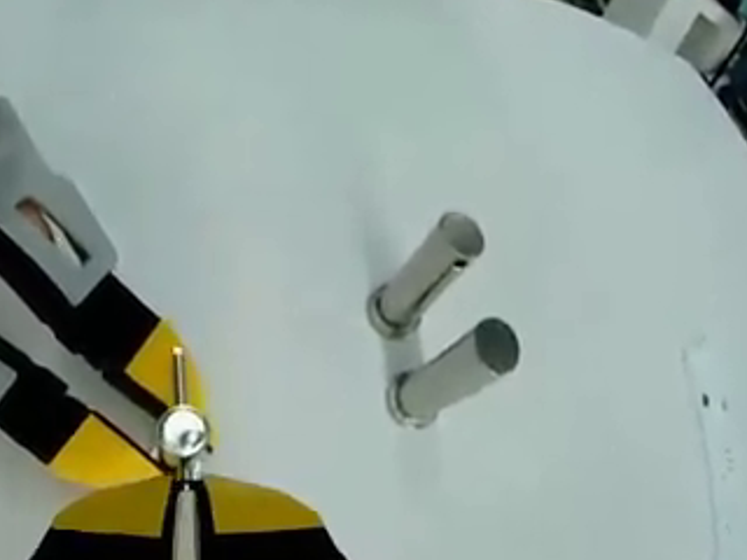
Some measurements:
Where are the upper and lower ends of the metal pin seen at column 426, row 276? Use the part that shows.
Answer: column 475, row 223 and column 374, row 328
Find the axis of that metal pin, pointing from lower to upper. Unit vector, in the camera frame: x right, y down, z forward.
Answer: x=0.41, y=-0.47, z=-0.78
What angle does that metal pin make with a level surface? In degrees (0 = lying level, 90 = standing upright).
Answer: 87°
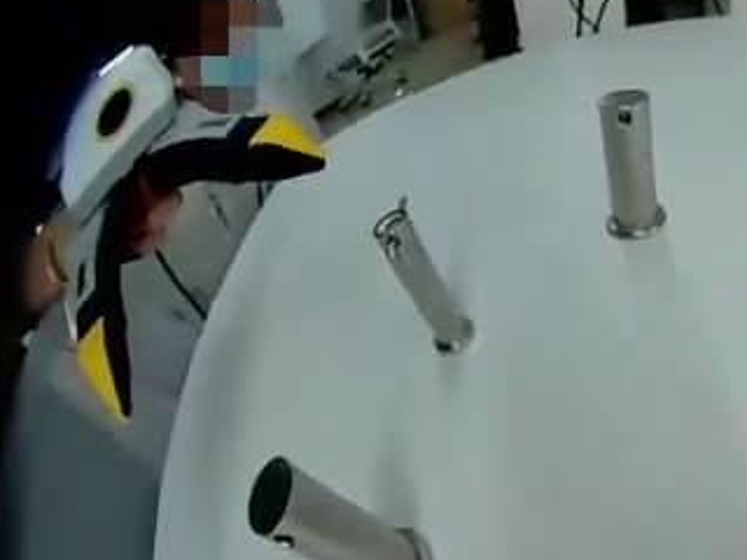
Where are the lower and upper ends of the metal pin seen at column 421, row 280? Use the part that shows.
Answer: column 463, row 347 and column 383, row 212
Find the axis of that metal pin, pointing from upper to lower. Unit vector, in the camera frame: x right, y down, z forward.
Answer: x=0.52, y=0.68, z=0.52
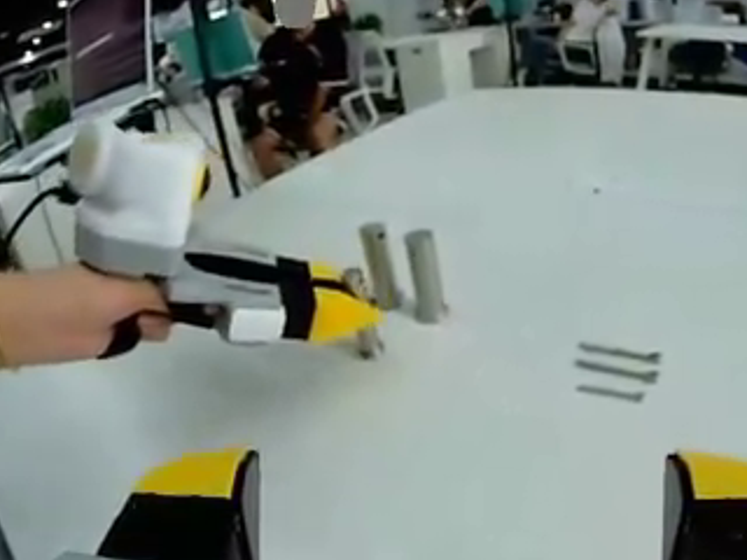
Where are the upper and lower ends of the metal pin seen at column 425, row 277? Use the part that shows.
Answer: column 418, row 230 and column 433, row 323
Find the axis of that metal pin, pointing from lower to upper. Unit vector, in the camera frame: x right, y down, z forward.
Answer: x=-0.19, y=-0.86, z=-0.48
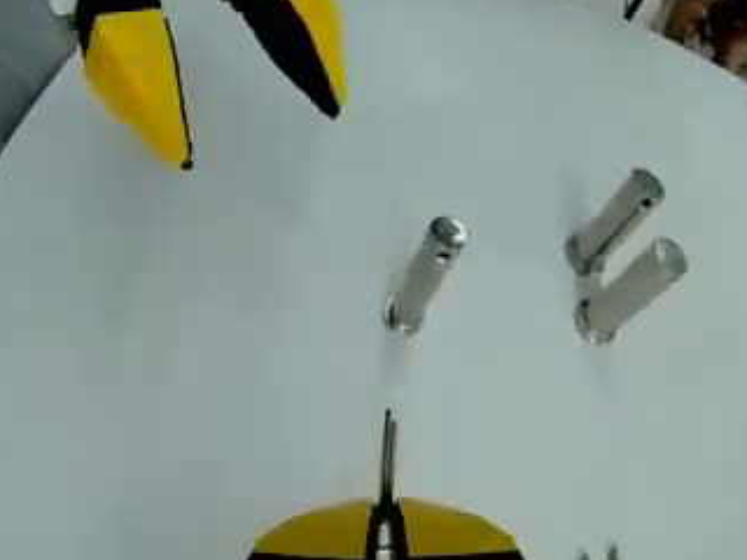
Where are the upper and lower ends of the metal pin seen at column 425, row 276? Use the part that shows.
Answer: column 454, row 220 and column 395, row 331
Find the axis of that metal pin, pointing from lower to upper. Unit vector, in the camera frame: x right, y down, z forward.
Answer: x=0.20, y=-0.52, z=-0.83
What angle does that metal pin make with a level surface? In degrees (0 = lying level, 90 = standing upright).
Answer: 89°
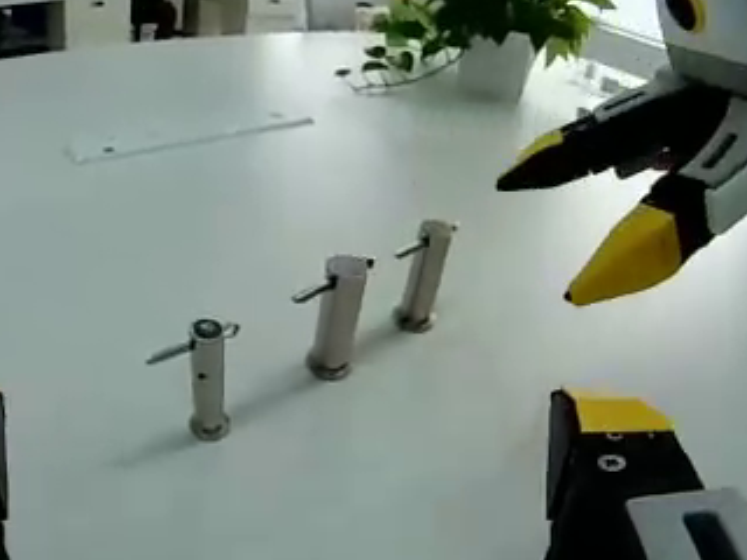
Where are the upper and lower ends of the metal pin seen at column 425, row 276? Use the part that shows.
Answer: column 437, row 220 and column 410, row 331
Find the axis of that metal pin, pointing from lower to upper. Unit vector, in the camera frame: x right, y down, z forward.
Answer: x=0.14, y=-0.81, z=-0.57
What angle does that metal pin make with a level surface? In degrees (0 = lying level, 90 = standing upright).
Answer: 88°
